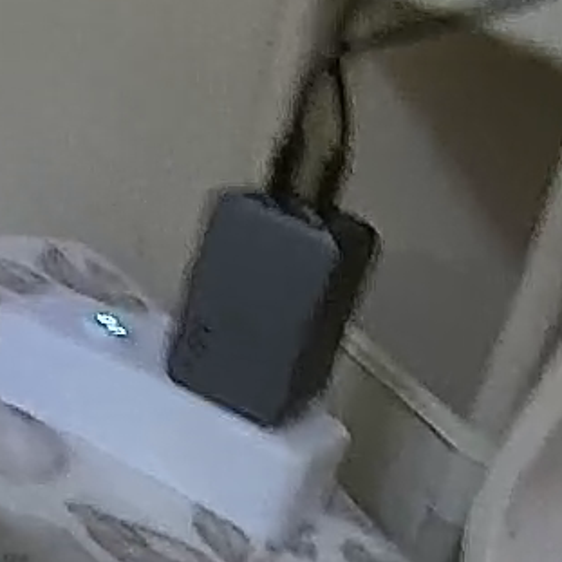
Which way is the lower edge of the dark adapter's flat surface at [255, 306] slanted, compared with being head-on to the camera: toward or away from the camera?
Away from the camera
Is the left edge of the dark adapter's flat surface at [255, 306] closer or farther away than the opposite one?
Farther away
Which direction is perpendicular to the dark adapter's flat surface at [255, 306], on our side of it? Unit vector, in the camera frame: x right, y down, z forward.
x=-0.33, y=0.19, z=-0.92
